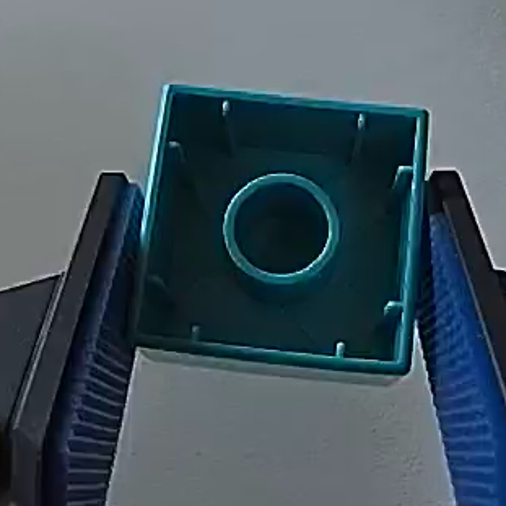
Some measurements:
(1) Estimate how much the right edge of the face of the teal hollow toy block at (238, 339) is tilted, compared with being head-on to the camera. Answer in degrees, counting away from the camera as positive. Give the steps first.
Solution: Normal (right, down, forward): [0.01, -0.11, -0.99]
Result: 0
